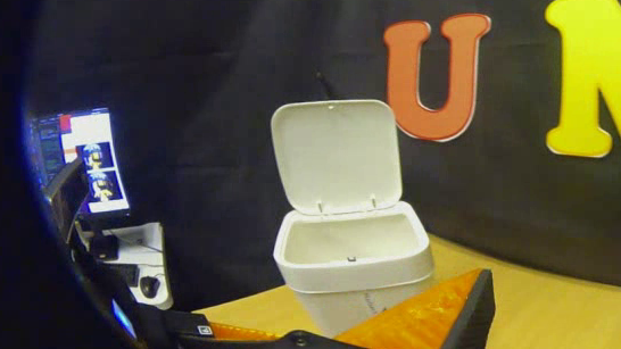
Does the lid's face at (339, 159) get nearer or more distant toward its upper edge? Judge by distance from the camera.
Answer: nearer
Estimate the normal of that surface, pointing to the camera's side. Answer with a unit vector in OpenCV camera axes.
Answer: (-0.09, 0.38, -0.92)
